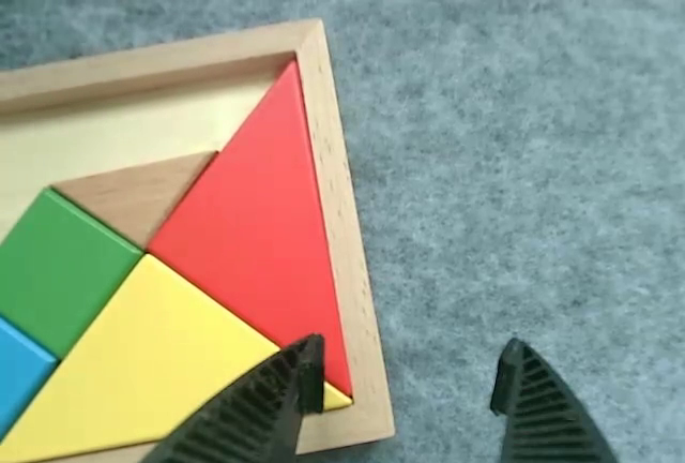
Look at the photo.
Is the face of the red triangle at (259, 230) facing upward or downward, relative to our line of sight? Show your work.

Normal (right, down, forward): (-0.02, -0.21, -0.98)
Result: Upward.

